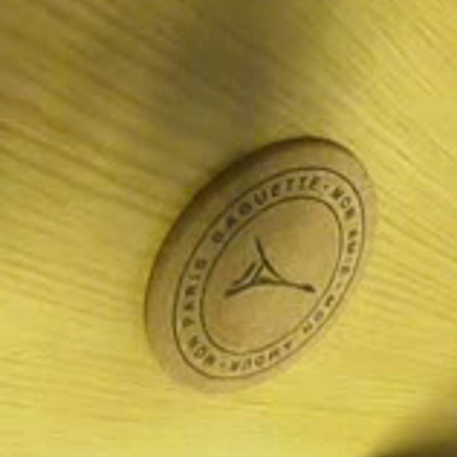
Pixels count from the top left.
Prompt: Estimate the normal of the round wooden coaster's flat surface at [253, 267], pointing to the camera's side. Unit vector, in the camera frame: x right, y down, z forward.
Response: [0.64, 0.35, -0.68]

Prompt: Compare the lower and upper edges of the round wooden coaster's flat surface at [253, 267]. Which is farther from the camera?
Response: the lower edge

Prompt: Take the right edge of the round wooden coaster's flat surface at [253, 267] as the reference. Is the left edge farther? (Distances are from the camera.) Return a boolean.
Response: false

